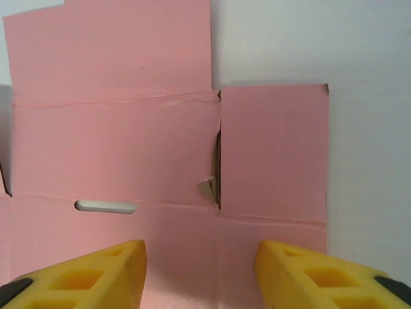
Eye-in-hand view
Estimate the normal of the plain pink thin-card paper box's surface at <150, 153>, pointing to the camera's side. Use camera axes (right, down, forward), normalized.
(-0.26, 0.03, -0.97)
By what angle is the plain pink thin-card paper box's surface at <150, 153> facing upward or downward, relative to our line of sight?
downward by 2 deg
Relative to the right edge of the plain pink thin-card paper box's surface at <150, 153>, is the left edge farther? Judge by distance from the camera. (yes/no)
yes
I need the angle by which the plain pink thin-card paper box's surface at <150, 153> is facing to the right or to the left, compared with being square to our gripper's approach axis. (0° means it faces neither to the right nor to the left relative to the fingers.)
to the left by 16 deg
